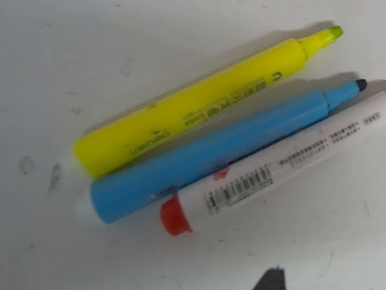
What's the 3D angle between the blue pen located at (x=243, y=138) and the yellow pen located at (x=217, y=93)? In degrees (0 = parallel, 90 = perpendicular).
7 deg

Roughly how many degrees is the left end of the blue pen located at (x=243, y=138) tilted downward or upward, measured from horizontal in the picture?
24 deg downward

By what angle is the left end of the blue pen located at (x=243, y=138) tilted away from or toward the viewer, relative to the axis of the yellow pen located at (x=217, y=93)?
1 deg away from the viewer

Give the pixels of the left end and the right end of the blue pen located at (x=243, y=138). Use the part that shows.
(x=78, y=212) and (x=366, y=83)

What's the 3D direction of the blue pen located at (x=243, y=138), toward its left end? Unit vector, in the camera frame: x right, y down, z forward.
(-0.93, 0.38, 0.03)

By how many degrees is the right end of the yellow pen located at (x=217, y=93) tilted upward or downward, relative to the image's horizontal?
27 deg upward

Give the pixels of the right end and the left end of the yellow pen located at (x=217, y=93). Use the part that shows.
(x=341, y=29) and (x=47, y=179)

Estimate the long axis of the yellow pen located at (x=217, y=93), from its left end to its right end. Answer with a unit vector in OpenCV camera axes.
(0.88, -0.48, -0.01)

